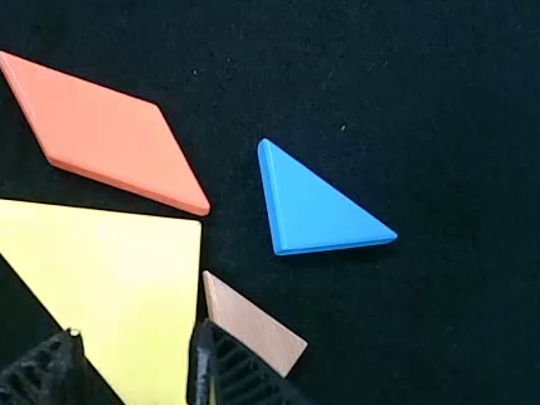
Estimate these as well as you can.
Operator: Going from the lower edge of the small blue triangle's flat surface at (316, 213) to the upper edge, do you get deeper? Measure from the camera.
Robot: Yes.
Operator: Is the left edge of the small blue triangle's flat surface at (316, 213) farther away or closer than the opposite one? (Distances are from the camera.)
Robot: Closer.
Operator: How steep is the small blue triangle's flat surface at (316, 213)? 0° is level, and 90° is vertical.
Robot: 2°.
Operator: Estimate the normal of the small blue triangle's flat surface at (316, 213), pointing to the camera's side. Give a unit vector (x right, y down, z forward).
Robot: [0.27, -0.29, -0.92]
